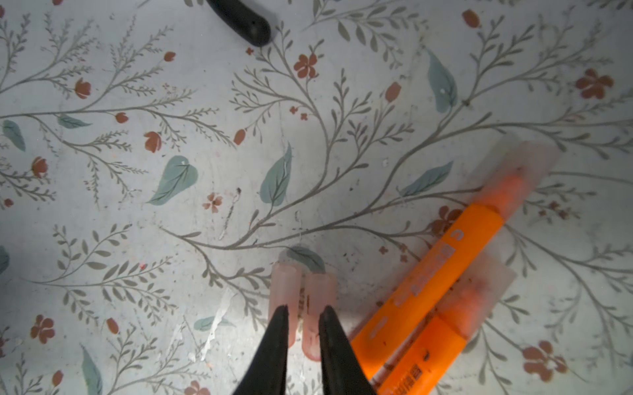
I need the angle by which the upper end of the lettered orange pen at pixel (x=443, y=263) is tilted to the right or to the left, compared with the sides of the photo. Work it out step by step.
Ends: upper (x=544, y=143); lower (x=358, y=365)
Result: 40 deg to the right.
